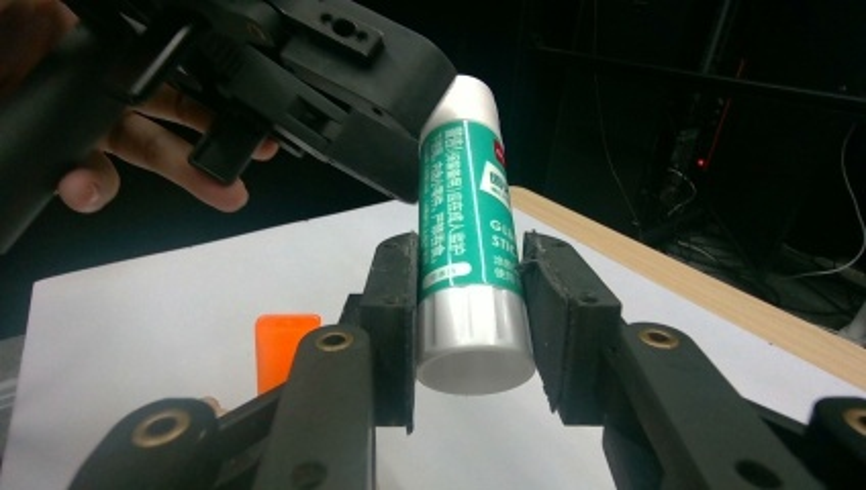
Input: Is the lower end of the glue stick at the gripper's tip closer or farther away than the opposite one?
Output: Closer.
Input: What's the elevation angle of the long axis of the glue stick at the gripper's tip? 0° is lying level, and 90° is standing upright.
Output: 28°.
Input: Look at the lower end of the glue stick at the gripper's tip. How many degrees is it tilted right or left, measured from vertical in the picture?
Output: 3° right.
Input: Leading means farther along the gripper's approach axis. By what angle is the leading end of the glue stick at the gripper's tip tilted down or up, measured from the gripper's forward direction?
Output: 38° up.
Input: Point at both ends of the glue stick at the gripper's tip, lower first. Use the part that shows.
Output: (475, 393) and (457, 76)
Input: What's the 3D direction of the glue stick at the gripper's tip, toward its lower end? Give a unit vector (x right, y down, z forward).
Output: (0.00, 0.83, -0.55)
